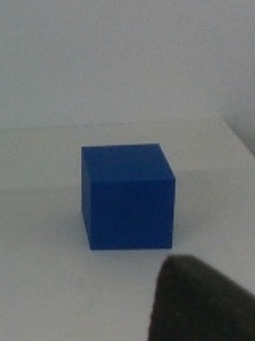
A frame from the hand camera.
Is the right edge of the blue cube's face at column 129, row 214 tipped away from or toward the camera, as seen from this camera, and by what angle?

9 deg away

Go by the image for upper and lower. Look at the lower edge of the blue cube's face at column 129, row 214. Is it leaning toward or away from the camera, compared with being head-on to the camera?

Away

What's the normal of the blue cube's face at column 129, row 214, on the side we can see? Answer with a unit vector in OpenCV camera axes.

[0.13, 0.53, -0.84]

